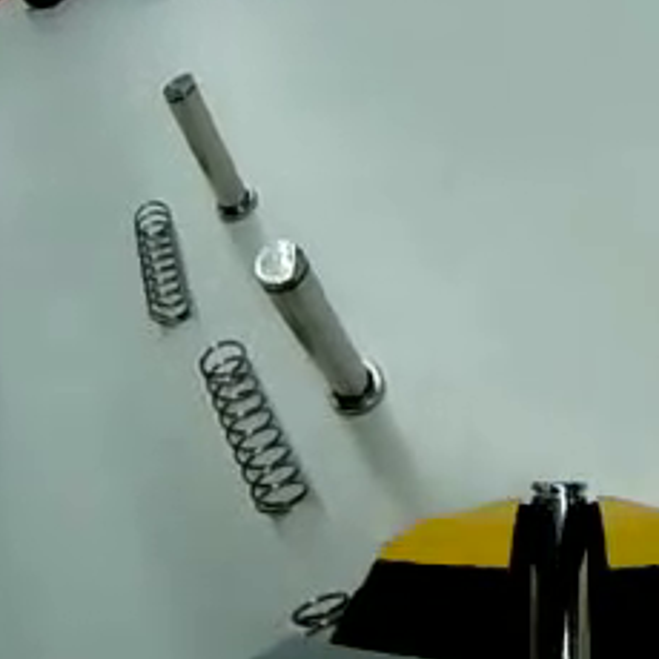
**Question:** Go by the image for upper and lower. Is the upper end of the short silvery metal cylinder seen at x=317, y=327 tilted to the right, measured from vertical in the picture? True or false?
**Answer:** False.

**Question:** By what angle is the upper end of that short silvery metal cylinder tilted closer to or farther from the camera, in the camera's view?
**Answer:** 53° closer.

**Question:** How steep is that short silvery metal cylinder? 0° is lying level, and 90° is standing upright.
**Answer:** 89°.

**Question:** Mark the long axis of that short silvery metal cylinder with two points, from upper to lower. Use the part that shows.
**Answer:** x=267, y=245 and x=372, y=407

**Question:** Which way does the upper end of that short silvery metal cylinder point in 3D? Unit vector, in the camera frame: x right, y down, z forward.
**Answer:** (-0.33, -0.51, -0.79)

